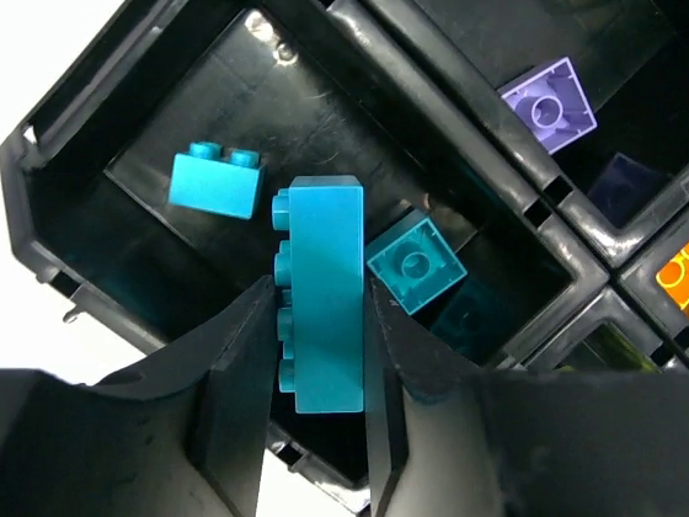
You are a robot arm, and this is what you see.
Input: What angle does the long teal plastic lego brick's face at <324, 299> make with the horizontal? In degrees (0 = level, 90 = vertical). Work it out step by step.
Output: Normal (right, down, forward): [0.07, 0.22, -0.97]
Up: [0.09, 0.25, -0.96]
Result: 2 deg
